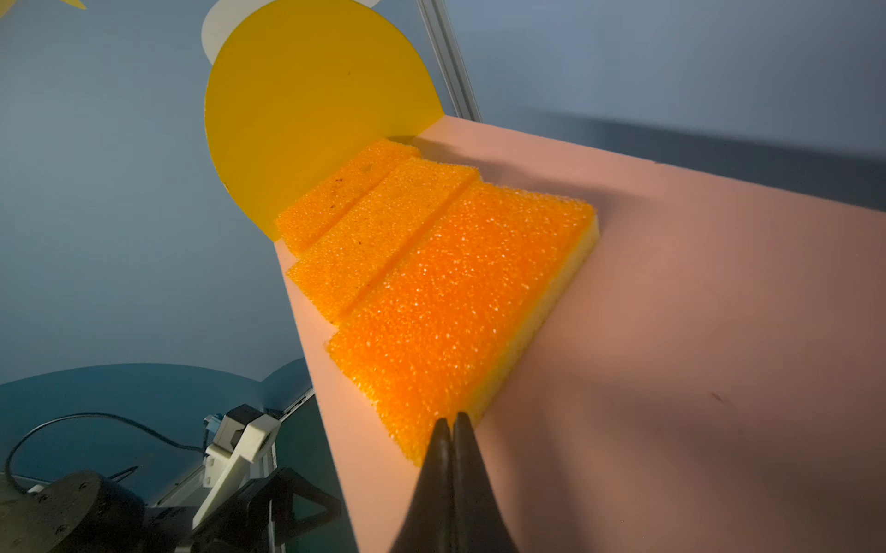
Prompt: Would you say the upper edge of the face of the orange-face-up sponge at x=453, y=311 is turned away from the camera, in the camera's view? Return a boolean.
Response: True

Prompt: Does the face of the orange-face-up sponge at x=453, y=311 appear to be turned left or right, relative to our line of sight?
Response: Left

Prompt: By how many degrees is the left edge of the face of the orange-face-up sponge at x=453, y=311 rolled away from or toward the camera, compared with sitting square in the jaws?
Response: 23 degrees away

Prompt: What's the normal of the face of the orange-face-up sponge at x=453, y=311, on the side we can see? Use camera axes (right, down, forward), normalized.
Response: [-0.39, -0.60, -0.69]

